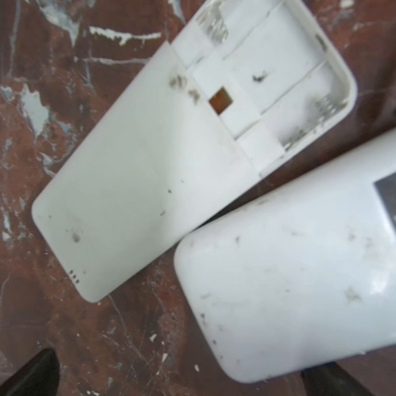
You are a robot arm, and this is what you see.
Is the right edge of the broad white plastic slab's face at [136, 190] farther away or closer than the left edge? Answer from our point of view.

Closer

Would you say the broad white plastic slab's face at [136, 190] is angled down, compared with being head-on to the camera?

Yep

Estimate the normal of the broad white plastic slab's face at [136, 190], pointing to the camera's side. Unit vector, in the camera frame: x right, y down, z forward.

(-0.25, 0.16, -0.96)

